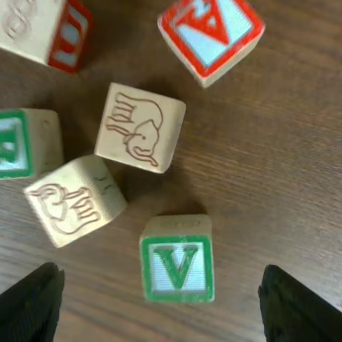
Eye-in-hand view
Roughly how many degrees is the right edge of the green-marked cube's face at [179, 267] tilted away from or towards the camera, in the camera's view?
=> Towards the camera by 5°.
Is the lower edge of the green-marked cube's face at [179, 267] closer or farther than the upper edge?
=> Farther.
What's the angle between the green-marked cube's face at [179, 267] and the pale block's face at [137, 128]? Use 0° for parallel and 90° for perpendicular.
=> 1°.
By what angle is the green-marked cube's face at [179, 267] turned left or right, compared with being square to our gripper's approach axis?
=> Left by 8°.
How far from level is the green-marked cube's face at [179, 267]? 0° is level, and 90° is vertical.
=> 0°.
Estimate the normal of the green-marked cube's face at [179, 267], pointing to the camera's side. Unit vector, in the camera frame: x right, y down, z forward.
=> (-0.10, 0.14, -0.99)
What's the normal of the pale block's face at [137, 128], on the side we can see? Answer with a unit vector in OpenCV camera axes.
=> (-0.10, 0.15, -0.98)
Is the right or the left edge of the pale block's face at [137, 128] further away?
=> The left edge.
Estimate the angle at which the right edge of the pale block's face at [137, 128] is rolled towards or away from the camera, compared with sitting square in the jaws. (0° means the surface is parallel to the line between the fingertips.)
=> Towards the camera by 8°.
